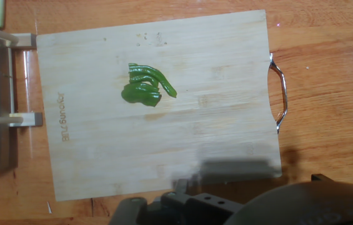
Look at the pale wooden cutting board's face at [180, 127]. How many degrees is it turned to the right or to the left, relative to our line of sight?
left by 4 degrees
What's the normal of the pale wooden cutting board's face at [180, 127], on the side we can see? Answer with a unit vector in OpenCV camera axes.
[-0.08, 0.03, -1.00]
